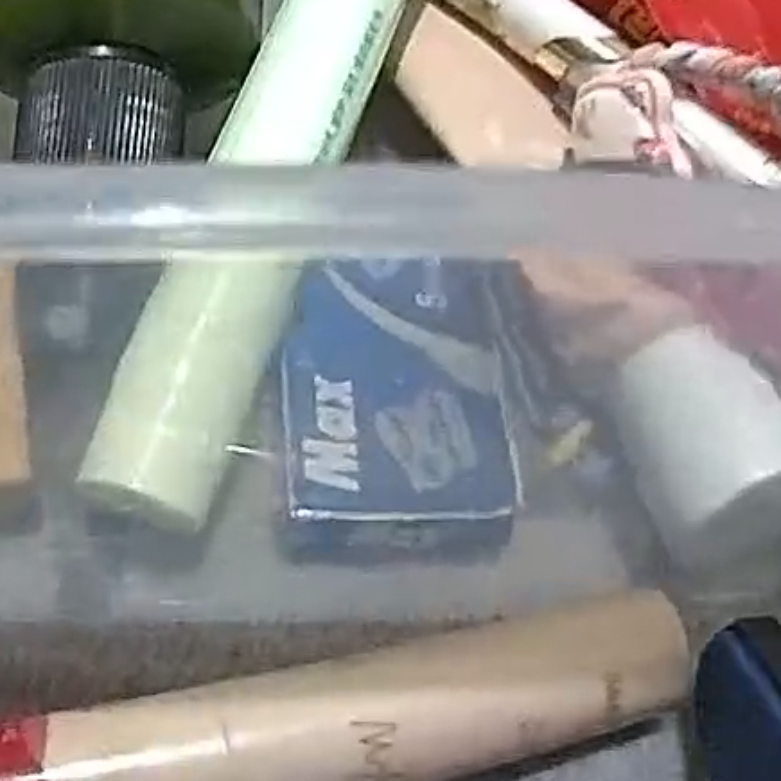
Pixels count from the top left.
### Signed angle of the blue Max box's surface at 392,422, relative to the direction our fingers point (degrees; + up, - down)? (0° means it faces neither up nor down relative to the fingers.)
-41

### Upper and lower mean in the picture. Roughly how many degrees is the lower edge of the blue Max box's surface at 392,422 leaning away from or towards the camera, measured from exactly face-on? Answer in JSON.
{"direction": "away", "degrees": 62}

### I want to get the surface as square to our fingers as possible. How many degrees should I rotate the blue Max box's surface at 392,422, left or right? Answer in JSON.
{"turn": "left", "degrees": 4}

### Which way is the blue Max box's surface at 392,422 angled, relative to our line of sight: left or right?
Right

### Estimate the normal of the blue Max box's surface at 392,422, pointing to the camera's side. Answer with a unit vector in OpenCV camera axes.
(0.10, 0.86, -0.50)

